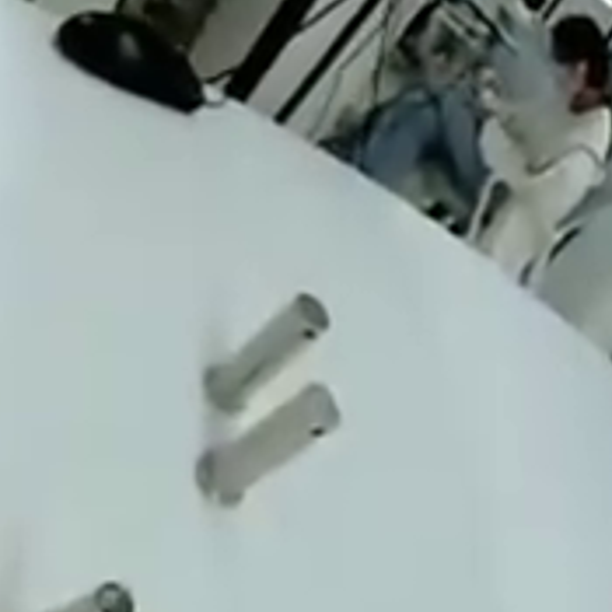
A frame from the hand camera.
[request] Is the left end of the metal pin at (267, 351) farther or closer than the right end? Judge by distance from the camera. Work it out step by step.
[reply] Ends: left (212, 400); right (320, 301)
Axis, right to left (right, down, forward): (-0.66, 0.60, 0.46)
Result: farther
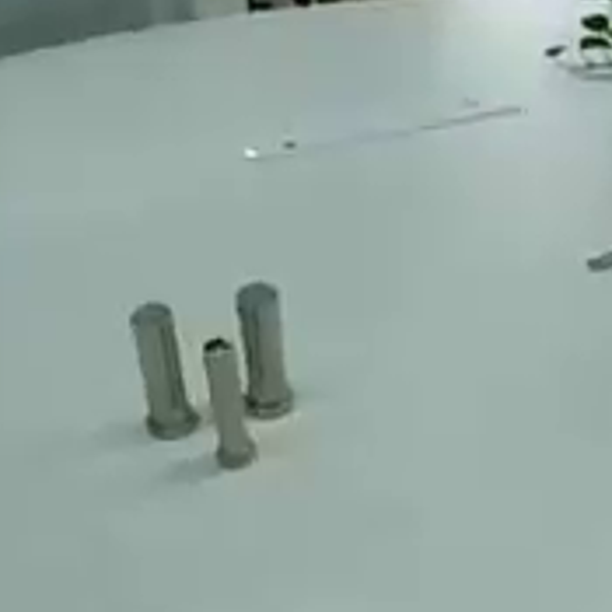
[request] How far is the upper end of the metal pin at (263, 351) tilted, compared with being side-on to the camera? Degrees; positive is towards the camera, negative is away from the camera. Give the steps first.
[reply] Ends: upper (256, 284); lower (271, 418)
Axis, lower to upper (right, down, forward): (-0.06, -0.84, -0.54)
Result: 36
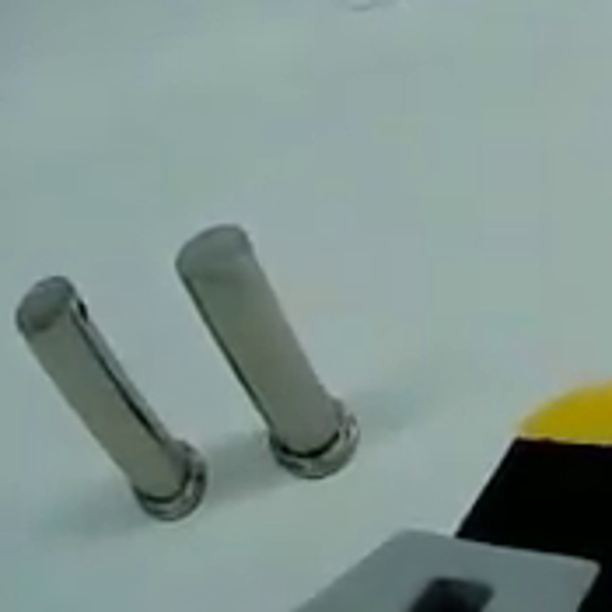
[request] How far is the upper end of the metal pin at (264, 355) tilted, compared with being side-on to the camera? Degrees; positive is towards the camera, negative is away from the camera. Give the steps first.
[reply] Ends: upper (202, 233); lower (337, 470)
Axis, lower to upper (right, down, forward): (-0.34, -0.72, -0.60)
Result: 40
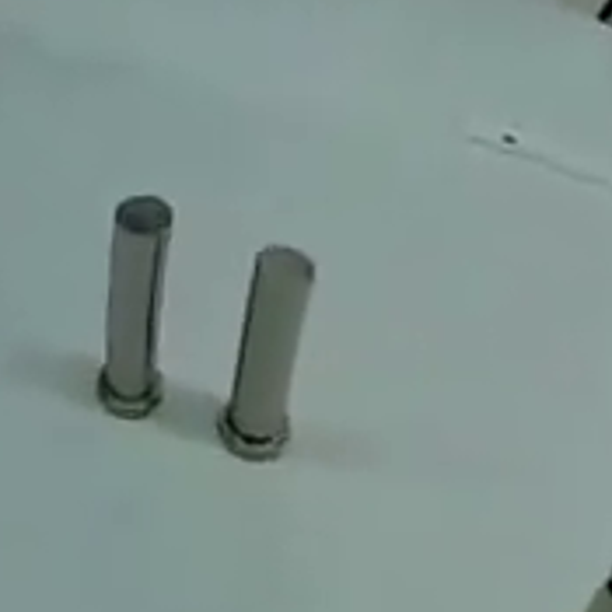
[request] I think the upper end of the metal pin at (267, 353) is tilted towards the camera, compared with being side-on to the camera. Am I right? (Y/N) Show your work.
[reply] Ends: upper (285, 246); lower (258, 461)
Axis, lower to upper (right, down, forward): (0.16, -0.80, -0.57)
Result: Y
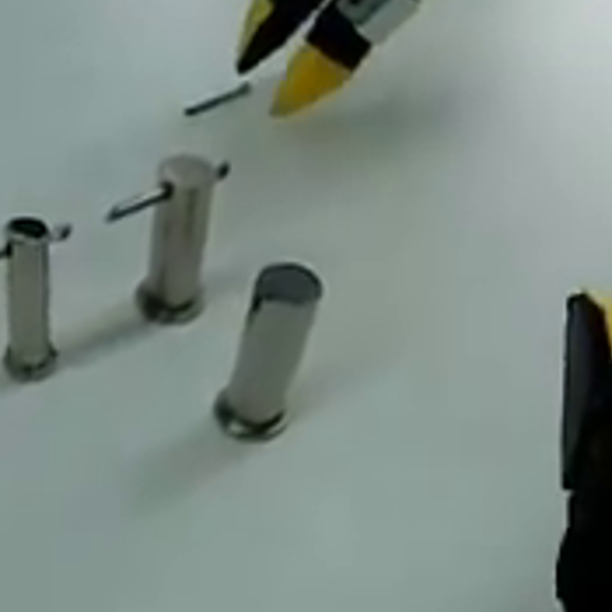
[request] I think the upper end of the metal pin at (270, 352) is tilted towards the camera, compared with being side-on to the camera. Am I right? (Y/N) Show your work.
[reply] Ends: upper (295, 264); lower (243, 439)
Axis, lower to upper (right, down, forward): (0.20, -0.72, -0.66)
Result: Y
